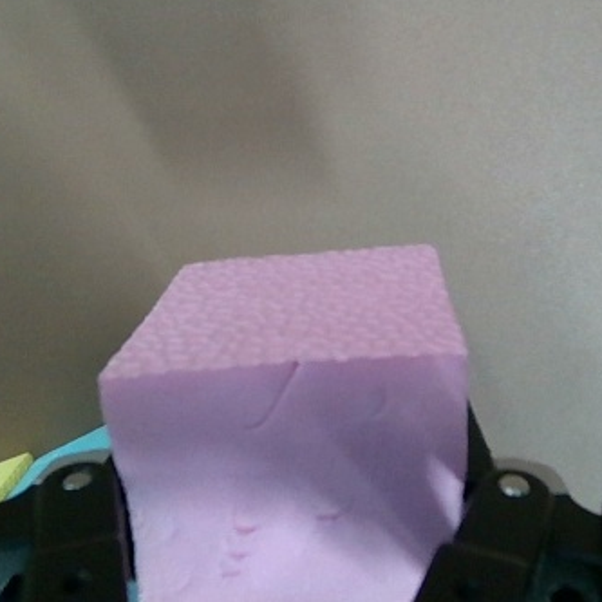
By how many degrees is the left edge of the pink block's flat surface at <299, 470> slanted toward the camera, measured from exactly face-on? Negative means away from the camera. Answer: -6
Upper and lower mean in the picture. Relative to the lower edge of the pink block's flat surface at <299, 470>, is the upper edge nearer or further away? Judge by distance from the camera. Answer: nearer
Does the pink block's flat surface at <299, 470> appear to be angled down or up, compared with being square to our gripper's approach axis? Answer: down
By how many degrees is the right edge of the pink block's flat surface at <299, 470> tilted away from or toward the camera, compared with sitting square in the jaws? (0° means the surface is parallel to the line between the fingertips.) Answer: 1° toward
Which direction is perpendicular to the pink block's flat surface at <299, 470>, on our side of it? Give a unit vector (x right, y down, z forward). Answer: (-0.09, 0.41, -0.91)
